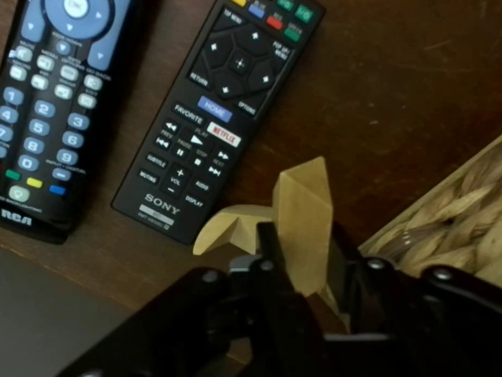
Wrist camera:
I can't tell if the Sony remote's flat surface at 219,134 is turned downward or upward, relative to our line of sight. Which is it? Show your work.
Normal (right, down, forward): [0.10, 0.29, -0.95]
Result: Downward
